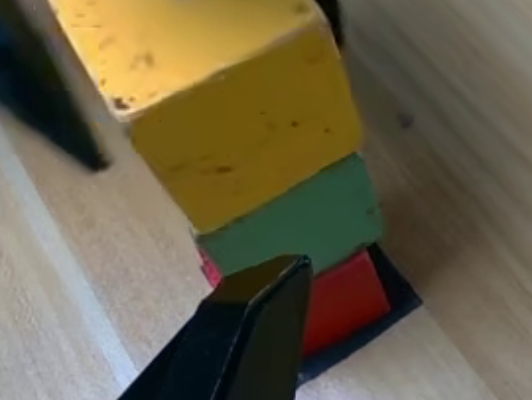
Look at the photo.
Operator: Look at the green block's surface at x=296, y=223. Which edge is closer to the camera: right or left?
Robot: left
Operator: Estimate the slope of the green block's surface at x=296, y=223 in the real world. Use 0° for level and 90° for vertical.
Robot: 89°
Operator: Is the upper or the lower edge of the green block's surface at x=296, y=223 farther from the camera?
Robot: lower
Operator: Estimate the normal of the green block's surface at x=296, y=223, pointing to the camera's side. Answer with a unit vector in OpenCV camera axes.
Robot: x=0.43, y=0.68, z=-0.59
